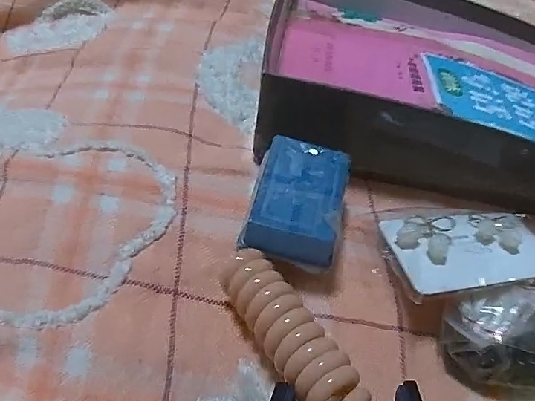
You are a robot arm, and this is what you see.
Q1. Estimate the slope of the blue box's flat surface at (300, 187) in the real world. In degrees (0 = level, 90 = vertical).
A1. 4 deg

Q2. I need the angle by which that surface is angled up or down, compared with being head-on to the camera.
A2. up by 39 deg

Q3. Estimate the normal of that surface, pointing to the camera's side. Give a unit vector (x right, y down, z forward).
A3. x=0.14, y=-0.59, z=-0.79

